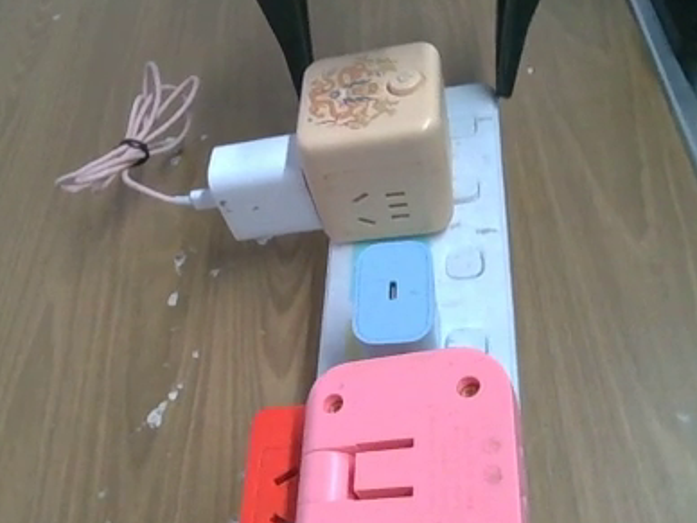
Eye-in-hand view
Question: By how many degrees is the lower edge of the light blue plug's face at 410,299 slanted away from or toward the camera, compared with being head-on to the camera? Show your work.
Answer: Normal (right, down, forward): x=-0.15, y=-0.62, z=-0.77
Result: 35° toward the camera

